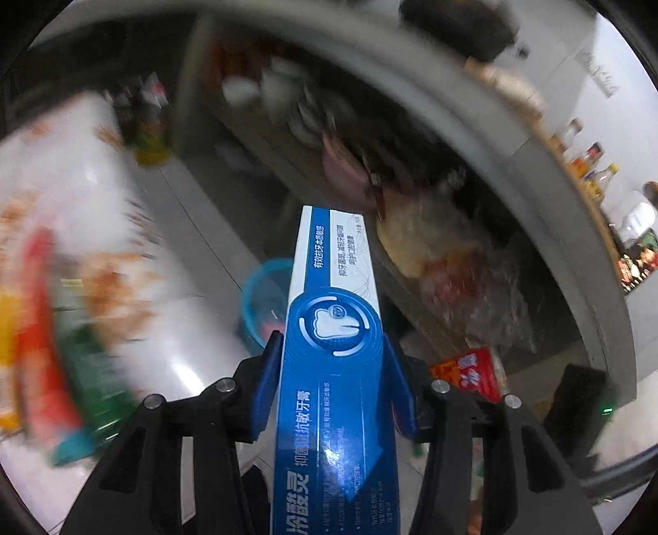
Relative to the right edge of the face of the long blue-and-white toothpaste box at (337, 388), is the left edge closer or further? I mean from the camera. closer
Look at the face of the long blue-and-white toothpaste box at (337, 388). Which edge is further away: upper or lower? upper
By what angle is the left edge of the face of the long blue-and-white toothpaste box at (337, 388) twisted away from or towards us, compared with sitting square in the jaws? towards by 7°
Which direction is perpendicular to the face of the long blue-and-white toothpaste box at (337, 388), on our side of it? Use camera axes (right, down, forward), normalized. x=0.13, y=-0.72, z=-0.68
